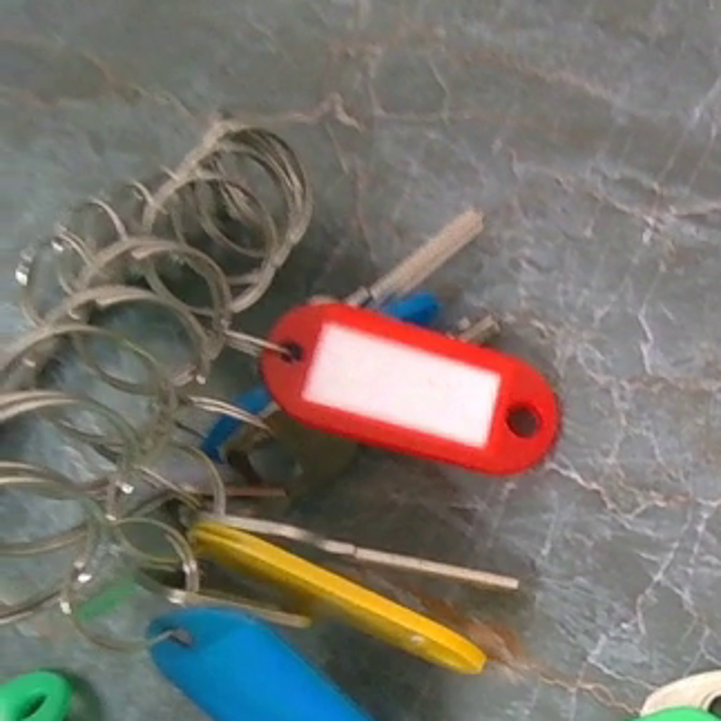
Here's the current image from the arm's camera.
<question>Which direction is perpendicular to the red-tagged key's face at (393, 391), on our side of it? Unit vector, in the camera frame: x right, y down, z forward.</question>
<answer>x=-0.16, y=-0.15, z=-0.98</answer>
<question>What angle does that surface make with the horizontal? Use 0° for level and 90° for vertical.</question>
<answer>29°</answer>
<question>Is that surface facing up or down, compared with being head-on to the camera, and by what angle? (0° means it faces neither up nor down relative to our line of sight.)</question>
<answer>up by 7°</answer>
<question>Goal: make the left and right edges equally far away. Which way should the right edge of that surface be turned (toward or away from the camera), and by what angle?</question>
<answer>turn it away from the camera by 7°</answer>
